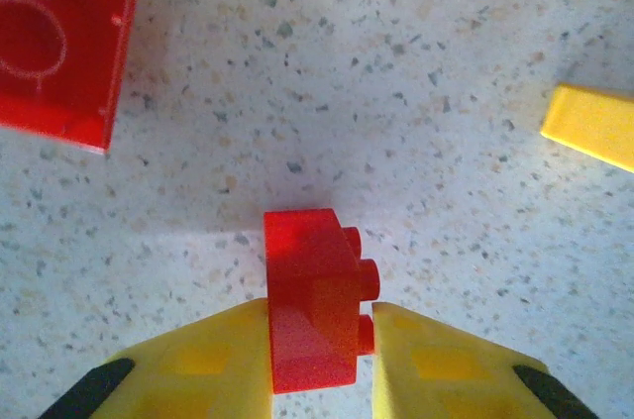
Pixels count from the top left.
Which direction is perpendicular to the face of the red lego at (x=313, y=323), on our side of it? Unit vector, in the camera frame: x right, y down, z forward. [0.14, 0.39, -0.91]
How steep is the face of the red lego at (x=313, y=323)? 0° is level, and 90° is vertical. 6°.
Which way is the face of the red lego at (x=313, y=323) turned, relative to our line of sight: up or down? Down.
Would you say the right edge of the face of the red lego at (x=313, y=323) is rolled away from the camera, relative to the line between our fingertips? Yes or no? Yes.
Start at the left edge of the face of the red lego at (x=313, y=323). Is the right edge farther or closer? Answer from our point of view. Farther.
